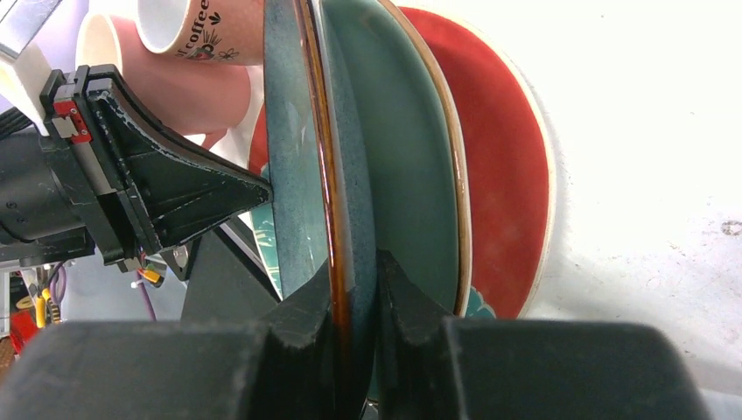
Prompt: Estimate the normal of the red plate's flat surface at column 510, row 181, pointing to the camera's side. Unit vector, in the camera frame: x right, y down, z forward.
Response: x=-0.57, y=0.08, z=-0.82

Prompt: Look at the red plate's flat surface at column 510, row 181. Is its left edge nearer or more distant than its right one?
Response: More distant.

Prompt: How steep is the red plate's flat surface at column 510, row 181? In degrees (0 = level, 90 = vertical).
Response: 3 degrees.

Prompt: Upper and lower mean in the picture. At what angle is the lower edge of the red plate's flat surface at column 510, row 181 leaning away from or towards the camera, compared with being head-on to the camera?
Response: 1 degree away.

